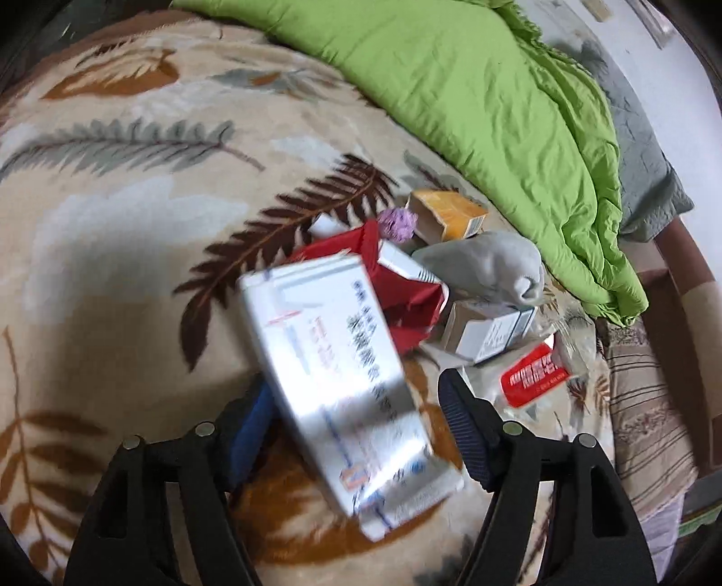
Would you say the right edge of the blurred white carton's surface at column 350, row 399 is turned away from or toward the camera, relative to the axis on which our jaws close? Away
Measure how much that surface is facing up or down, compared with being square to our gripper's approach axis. Up by 27 deg
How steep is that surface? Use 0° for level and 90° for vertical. 15 deg
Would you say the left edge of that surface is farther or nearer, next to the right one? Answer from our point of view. Nearer
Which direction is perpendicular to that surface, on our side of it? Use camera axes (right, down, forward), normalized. (0.45, -0.20, -0.87)
